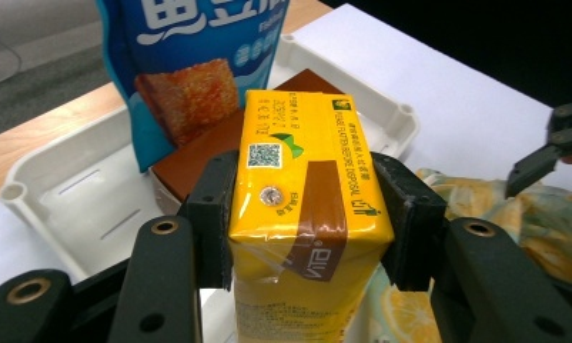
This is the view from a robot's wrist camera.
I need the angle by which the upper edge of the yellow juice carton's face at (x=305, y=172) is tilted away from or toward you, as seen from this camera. away from me by 42 degrees
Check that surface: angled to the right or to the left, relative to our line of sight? to the right
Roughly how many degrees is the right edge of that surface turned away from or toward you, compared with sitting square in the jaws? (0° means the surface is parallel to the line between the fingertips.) away from me by 3 degrees
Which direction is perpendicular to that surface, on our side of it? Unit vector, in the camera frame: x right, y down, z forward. [0.10, -0.67, -0.74]
